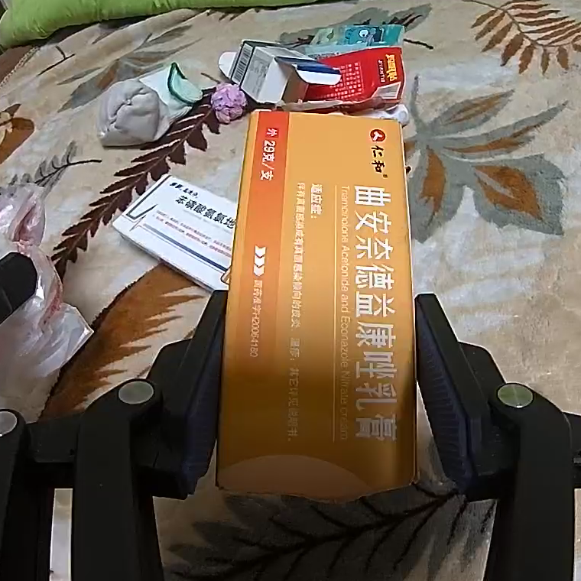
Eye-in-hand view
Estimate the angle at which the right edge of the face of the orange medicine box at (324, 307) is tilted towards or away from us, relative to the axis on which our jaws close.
away from us by 6°
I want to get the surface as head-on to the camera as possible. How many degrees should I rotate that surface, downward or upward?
turn it downward by 18°
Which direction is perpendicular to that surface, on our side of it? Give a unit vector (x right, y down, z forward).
(0.05, -0.34, -0.94)
